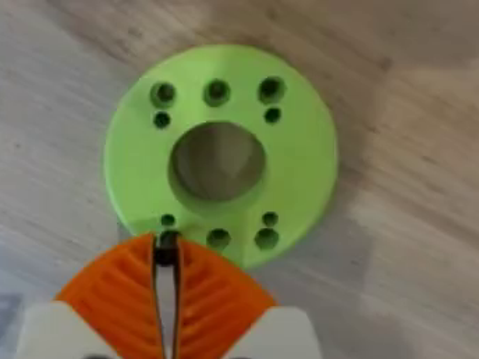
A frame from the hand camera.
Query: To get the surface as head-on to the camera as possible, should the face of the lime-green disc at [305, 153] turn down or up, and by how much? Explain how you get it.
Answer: Normal (right, down, forward): x=0.03, y=0.31, z=-0.95
Result: turn it 15 degrees up
